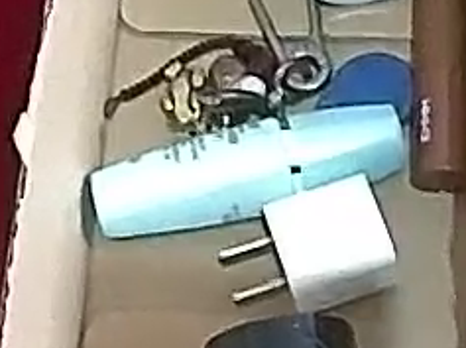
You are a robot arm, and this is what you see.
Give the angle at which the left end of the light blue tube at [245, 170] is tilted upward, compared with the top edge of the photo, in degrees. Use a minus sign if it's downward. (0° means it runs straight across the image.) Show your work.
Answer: Ends: left [84, 215]; right [405, 123]
Result: -16
